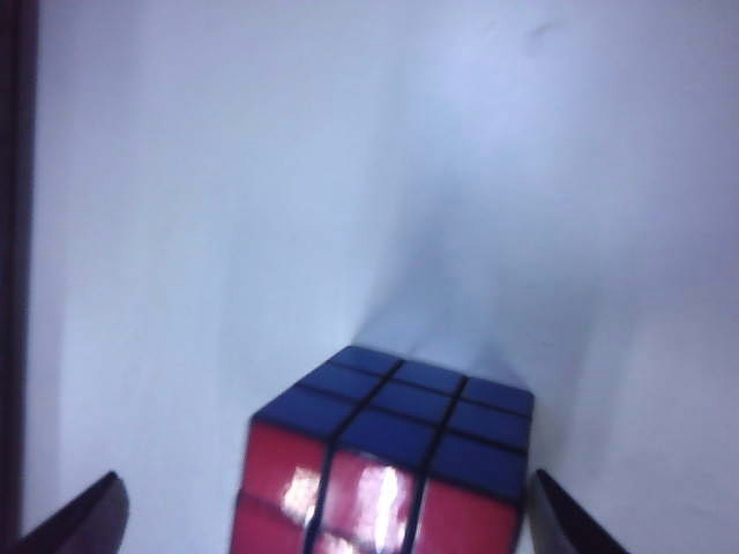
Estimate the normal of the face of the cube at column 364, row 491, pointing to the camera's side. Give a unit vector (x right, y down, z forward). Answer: [-0.36, 0.09, -0.93]
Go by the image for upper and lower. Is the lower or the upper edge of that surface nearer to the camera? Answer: The upper edge
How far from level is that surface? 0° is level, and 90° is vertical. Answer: 2°
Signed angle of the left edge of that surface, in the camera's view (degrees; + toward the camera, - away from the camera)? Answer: -24
